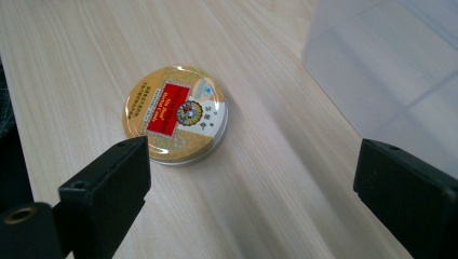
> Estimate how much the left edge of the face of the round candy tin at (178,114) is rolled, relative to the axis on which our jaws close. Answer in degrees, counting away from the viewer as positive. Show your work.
Normal (right, down, forward): [-0.06, -0.37, -0.93]
Line between the fingertips: [1.00, 0.01, 0.01]
Result: 4
